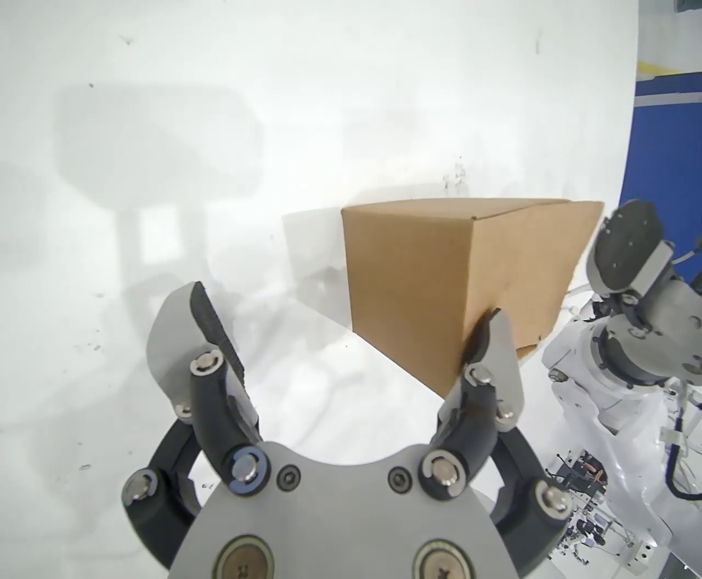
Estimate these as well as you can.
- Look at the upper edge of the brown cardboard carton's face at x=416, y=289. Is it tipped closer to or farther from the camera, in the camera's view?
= closer to the camera
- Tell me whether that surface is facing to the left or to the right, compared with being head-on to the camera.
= to the left
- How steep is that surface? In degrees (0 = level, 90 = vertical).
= 90 degrees
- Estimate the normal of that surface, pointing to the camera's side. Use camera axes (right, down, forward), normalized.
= [-0.83, 0.29, -0.47]
